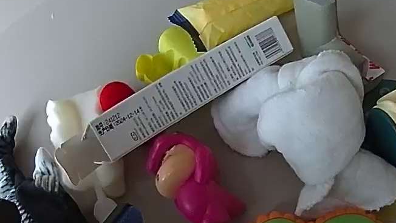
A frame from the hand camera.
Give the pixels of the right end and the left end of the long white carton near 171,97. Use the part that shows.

284,30 and 62,169

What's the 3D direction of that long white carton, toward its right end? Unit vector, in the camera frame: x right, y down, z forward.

(0.83, -0.52, 0.20)

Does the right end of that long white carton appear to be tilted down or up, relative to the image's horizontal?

up

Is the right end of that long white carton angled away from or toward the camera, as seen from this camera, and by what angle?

10° away

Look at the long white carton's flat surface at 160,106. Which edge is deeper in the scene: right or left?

right

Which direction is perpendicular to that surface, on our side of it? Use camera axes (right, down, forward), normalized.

(0.29, 0.04, -0.95)

